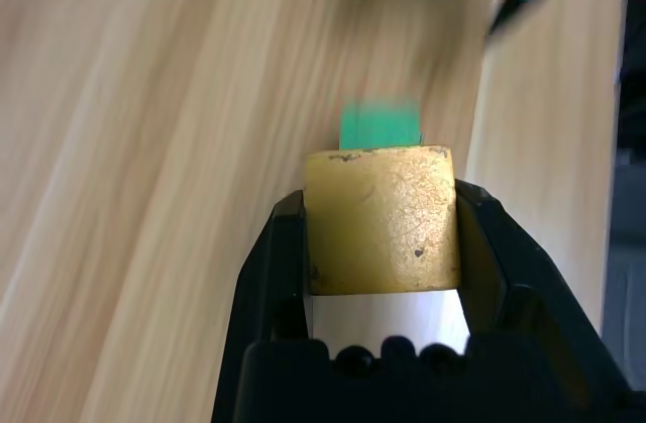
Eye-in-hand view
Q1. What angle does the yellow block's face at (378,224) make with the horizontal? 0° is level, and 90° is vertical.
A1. 13°.

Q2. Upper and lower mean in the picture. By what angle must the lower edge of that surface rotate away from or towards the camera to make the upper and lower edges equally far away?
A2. Turn it 4° towards the camera.

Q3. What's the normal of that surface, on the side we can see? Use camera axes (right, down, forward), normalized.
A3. x=-0.09, y=0.03, z=-1.00

